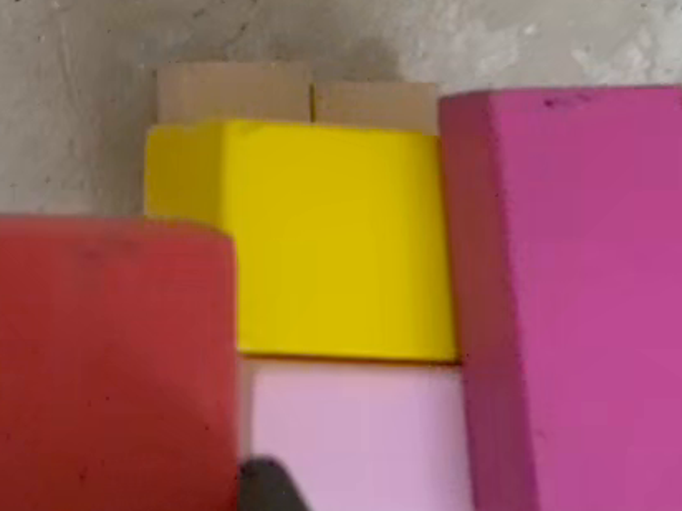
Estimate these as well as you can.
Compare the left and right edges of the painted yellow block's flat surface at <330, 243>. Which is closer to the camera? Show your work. Normal (right, down, forward): [0.38, 0.07, -0.92]
Result: left
